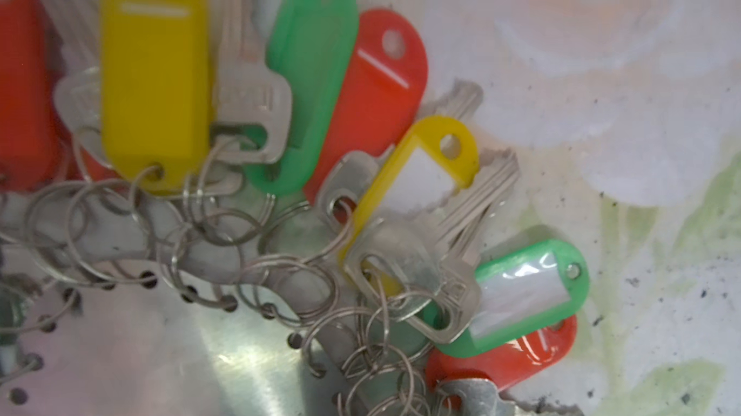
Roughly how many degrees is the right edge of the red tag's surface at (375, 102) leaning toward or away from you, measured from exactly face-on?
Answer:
Away by 12 degrees
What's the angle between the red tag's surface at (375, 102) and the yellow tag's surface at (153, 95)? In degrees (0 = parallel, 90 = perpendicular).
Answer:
14 degrees
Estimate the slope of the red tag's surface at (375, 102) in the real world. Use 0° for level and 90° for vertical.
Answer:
11 degrees
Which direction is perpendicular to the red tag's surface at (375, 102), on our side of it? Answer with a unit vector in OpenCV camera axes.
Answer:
[0.18, -0.06, -0.98]
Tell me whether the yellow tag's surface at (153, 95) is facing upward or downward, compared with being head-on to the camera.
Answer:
Up
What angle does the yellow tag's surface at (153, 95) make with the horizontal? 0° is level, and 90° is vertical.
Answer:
5 degrees
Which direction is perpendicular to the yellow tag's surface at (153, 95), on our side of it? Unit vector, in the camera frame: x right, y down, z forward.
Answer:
[-0.04, -0.18, -0.98]
